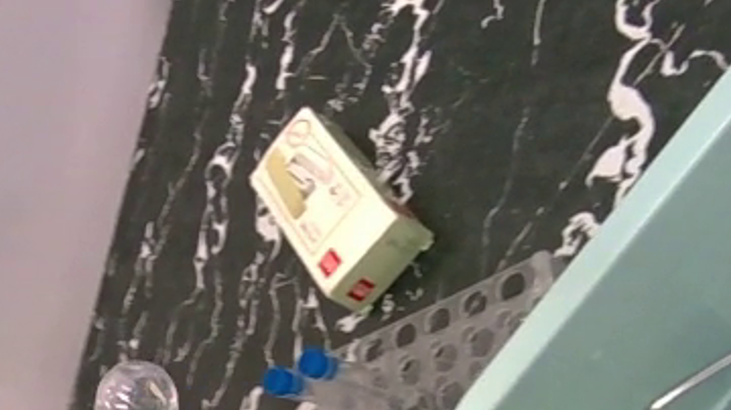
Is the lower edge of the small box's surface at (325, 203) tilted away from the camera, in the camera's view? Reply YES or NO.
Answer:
NO
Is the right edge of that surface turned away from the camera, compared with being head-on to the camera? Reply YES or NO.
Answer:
NO
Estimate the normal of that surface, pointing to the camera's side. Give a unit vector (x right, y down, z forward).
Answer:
x=-0.61, y=-0.35, z=-0.71
